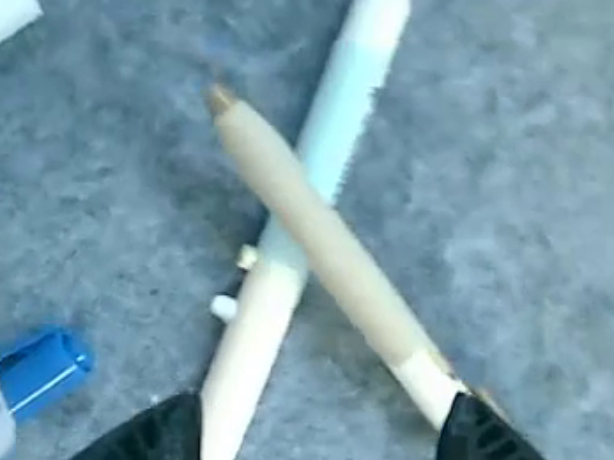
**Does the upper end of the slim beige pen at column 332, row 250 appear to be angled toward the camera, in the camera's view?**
Yes

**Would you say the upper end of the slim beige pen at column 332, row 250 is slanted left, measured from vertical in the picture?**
Yes

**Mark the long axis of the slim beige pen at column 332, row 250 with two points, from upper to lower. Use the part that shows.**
column 211, row 88 and column 455, row 414

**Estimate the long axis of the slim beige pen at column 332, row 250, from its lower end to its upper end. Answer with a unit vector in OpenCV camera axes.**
x=-0.59, y=-0.78, z=-0.22

